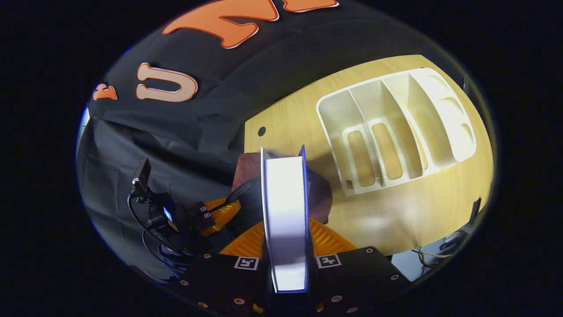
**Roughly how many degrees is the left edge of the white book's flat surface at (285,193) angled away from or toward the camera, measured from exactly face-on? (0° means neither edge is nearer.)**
2 degrees away

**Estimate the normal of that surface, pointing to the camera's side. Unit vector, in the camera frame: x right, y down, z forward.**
(-0.06, -0.13, -0.99)

